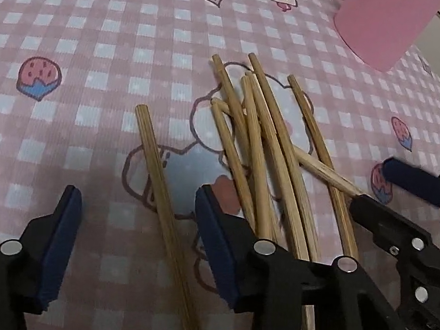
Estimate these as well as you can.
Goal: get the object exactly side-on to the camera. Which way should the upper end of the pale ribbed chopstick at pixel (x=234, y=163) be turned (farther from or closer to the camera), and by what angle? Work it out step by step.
Ends: upper (x=212, y=100); lower (x=254, y=227)
Axis, lower to upper (right, down, forward): [-0.29, -0.90, 0.32]
Result: Turn it closer to the camera by 19°
